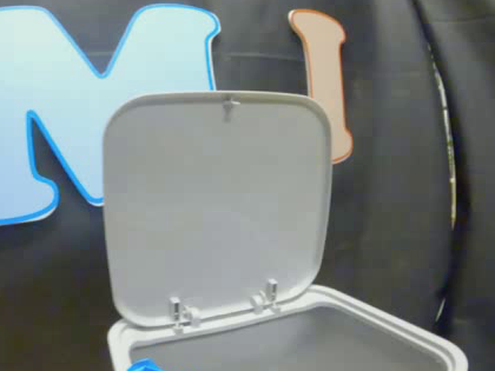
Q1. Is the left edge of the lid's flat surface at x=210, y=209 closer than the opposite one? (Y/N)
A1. Y

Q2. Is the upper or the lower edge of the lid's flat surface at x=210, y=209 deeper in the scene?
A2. lower

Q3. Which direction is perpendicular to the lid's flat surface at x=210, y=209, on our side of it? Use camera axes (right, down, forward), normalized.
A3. (0.46, 0.14, -0.88)

